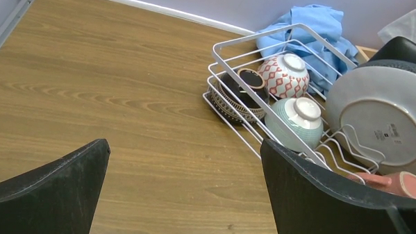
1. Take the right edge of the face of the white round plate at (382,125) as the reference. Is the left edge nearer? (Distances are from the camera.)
no
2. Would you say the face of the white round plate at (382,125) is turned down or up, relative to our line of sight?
down
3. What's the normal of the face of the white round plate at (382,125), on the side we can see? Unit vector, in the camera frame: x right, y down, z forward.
(-0.76, 0.49, -0.43)
